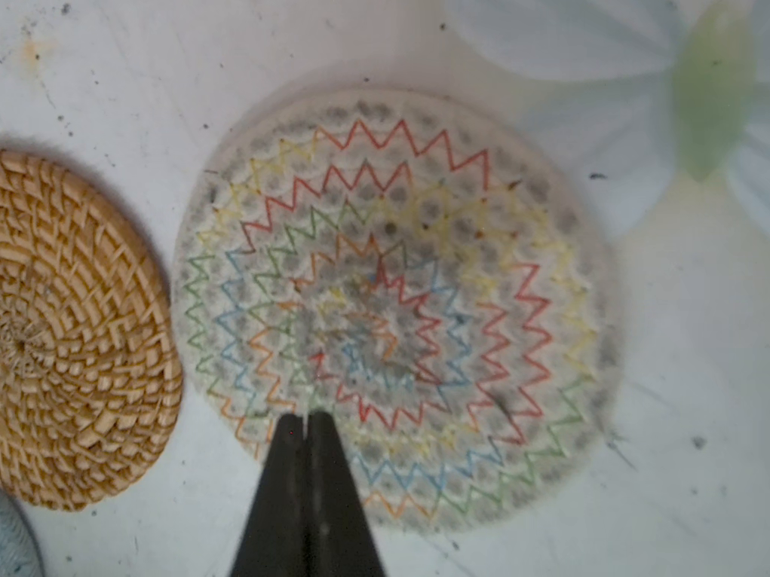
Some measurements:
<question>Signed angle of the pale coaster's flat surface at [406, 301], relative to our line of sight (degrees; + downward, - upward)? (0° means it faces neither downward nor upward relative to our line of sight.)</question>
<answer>26</answer>
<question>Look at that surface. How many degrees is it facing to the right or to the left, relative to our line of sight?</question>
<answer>To the left by 5 degrees</answer>
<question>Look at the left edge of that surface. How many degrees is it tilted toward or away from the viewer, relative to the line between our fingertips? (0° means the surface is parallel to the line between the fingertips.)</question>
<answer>Away from the viewer by 14 degrees</answer>
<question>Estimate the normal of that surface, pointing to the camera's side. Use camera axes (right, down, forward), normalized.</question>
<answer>[-0.11, 0.42, -0.90]</answer>
